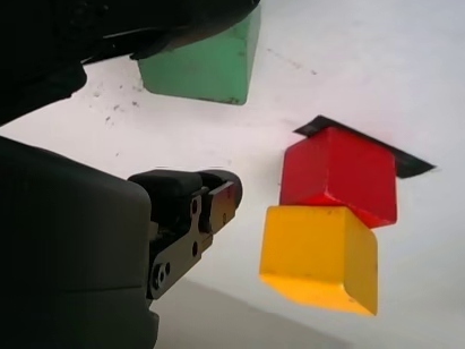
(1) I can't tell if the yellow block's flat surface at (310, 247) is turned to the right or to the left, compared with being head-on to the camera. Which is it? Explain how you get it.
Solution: Normal (right, down, forward): x=-0.56, y=-0.42, z=-0.72
Result: To the left
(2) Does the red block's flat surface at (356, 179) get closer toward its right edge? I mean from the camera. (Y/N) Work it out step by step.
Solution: Normal (right, down, forward): x=0.48, y=-0.29, z=-0.83
Result: N
